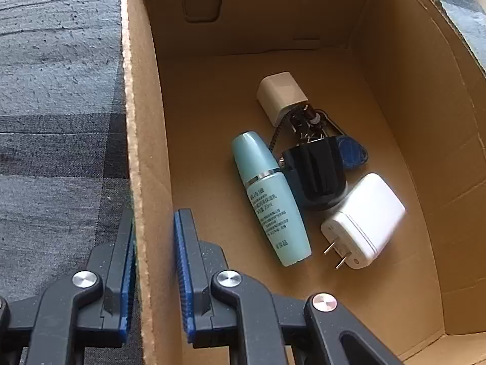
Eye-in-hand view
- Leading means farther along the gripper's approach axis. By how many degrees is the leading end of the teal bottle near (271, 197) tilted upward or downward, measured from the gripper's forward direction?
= upward by 44°
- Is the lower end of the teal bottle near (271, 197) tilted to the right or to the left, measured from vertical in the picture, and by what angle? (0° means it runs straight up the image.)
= to the right by 24°
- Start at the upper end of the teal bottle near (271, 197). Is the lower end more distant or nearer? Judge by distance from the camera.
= nearer
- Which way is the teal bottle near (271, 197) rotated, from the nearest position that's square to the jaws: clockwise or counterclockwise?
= counterclockwise
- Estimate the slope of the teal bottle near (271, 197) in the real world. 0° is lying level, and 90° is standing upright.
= 1°
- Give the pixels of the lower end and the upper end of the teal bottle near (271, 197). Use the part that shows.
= (298, 261) and (241, 134)
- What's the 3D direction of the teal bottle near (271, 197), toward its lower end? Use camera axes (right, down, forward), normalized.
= x=0.40, y=0.88, z=-0.27
